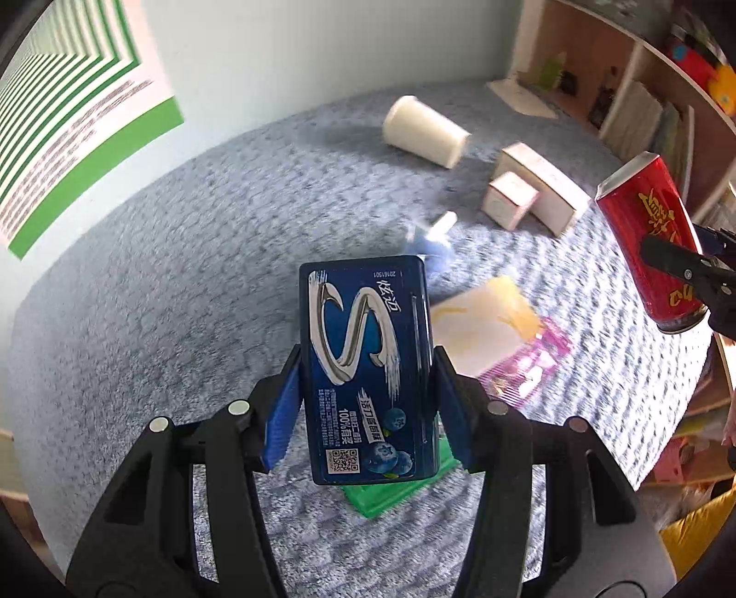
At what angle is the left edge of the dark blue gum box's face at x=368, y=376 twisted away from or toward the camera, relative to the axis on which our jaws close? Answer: 1 deg away
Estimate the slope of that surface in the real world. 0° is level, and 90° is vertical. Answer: 13 deg
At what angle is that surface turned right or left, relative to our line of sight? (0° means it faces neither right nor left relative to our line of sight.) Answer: 0 deg
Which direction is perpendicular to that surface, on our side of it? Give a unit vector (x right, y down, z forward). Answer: [-0.01, -0.20, -0.98]
